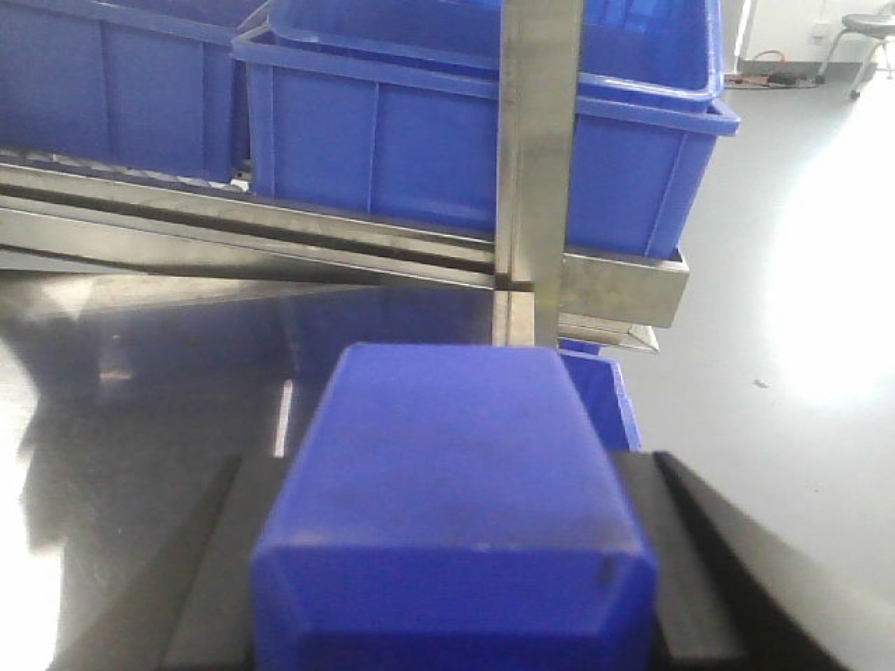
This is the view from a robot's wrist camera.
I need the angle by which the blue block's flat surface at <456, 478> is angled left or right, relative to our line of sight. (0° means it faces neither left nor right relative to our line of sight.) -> 2° left
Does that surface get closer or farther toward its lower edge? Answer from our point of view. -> Closer
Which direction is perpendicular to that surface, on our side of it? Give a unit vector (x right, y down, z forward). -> [-0.03, -0.92, -0.38]
